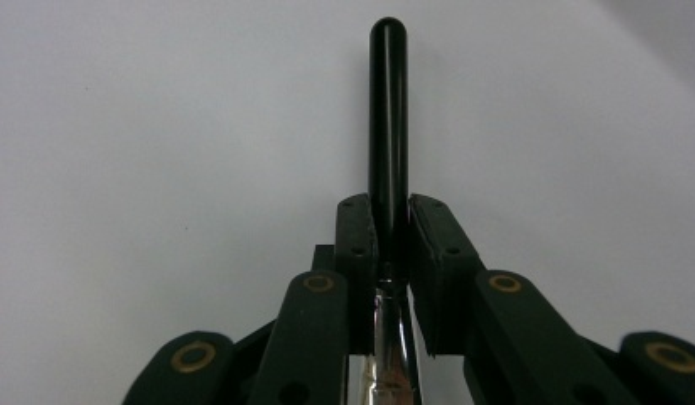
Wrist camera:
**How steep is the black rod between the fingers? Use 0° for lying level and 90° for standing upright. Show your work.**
Ends: lower column 389, row 277; upper column 386, row 17
Axis, upper to lower (right, down, forward): x=0.01, y=1.00, z=0.00
Up: x=0.00, y=-0.14, z=-0.99
Result: 8°

